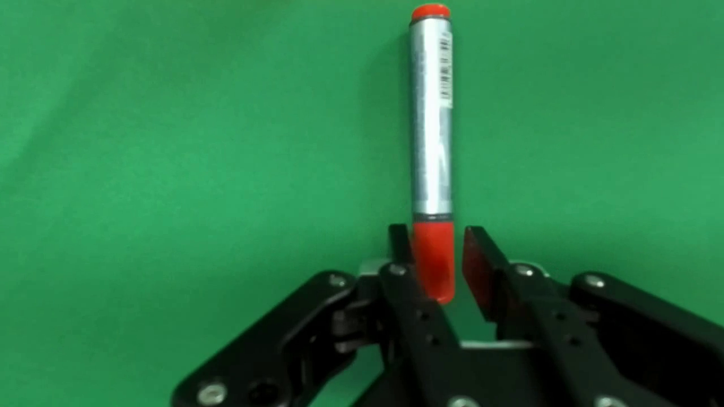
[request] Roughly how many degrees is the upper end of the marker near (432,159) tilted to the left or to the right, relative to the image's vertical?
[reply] to the left by 1°
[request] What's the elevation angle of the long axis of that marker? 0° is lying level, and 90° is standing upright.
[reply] 0°
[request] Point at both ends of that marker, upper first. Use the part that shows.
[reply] (429,4) and (434,303)
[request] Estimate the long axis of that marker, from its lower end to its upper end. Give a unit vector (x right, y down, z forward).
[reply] [-0.02, -1.00, -0.03]
